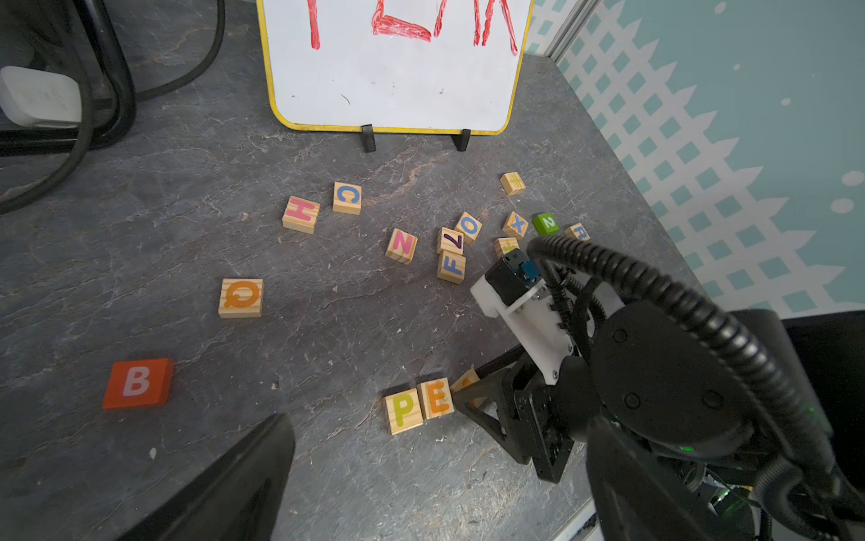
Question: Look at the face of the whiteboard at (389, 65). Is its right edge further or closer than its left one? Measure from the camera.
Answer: Further.

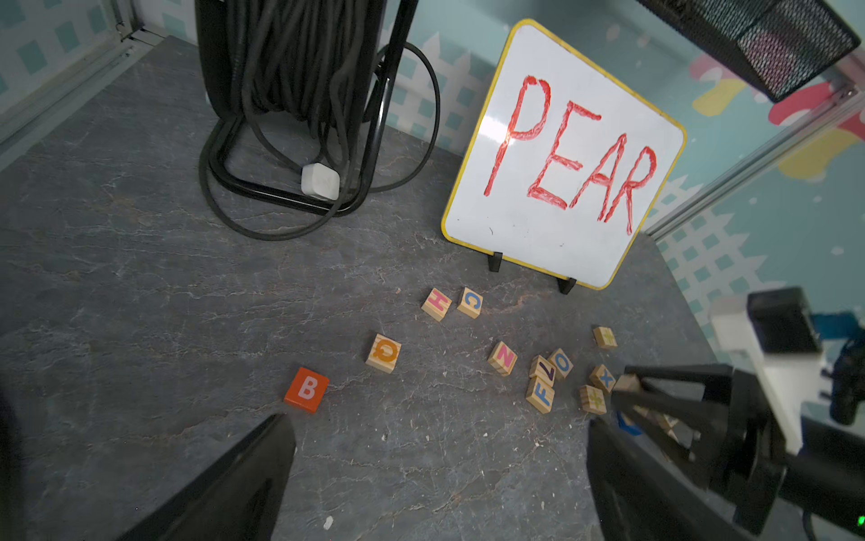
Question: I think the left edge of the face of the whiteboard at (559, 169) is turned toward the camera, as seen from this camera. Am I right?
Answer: Yes.

